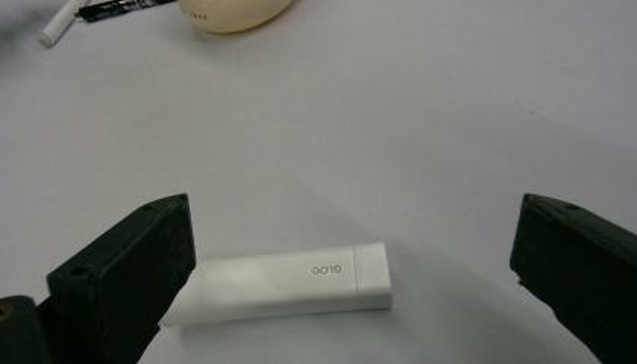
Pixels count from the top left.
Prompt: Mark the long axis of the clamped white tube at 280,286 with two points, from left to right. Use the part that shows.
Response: 161,300 and 389,273

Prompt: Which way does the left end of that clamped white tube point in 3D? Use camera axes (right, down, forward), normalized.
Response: (-0.97, 0.17, 0.17)

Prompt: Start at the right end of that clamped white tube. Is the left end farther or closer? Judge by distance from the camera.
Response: Farther

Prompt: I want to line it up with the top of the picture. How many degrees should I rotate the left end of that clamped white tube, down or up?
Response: Turn it 7° up

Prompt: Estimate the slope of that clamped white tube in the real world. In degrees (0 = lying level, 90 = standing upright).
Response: 1°

